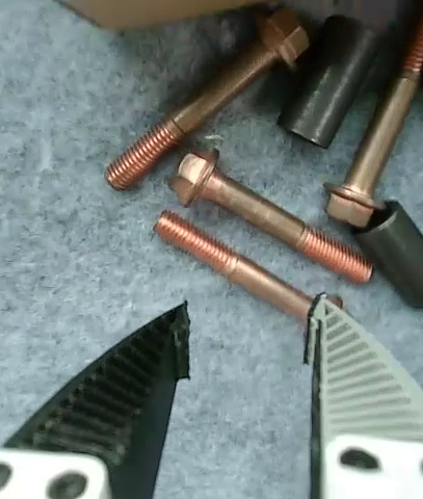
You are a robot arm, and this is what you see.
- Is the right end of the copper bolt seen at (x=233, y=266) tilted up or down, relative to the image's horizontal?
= Down.
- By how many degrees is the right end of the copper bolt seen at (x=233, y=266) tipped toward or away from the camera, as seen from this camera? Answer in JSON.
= {"direction": "away", "degrees": 5}
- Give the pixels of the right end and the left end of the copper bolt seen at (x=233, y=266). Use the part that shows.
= (x=310, y=313) and (x=158, y=219)
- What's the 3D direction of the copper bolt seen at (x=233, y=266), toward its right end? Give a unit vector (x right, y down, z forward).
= x=0.85, y=0.52, z=0.03
